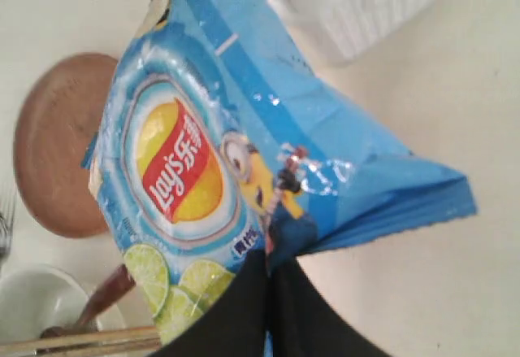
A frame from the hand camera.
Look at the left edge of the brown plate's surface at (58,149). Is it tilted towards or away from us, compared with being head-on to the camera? away
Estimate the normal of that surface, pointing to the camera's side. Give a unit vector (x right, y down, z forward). (-0.36, -0.06, -0.93)
